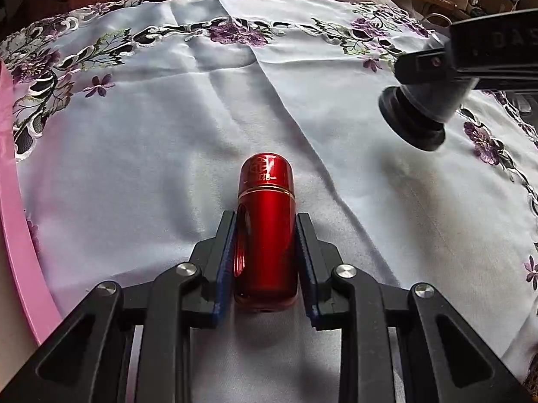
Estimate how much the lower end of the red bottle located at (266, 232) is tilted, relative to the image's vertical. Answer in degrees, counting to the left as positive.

-1

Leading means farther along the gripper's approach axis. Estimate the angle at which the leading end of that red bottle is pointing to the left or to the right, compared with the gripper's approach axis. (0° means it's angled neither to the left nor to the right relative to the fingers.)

0 degrees

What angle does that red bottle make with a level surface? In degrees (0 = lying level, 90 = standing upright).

2 degrees

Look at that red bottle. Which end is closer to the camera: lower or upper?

the lower end

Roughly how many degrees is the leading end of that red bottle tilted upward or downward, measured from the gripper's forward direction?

upward by 36 degrees

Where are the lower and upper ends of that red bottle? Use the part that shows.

(267, 311) and (265, 153)

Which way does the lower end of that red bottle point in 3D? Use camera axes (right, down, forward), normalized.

[0.02, 0.89, -0.46]

